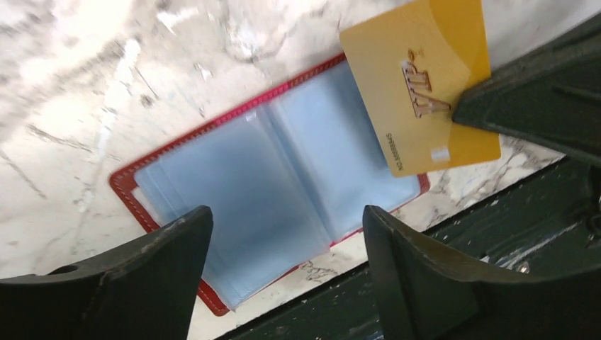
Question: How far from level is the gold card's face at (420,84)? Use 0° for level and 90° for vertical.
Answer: 38 degrees

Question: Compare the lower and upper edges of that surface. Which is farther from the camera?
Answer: lower

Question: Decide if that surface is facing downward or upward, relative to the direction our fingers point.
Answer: up

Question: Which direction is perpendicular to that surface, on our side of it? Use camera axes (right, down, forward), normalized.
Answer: [-0.30, 0.55, -0.78]

